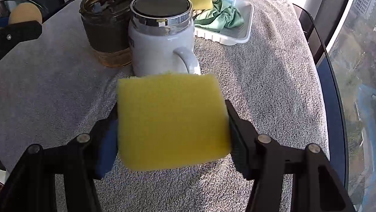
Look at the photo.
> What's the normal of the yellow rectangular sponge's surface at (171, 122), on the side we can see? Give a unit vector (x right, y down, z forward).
(0.12, -0.41, -0.90)
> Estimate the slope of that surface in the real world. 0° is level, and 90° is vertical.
8 deg.
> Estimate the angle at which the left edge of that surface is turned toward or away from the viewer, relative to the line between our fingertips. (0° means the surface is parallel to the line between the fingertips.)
2 deg toward the viewer.
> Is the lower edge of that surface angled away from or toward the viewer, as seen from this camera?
Toward the viewer.
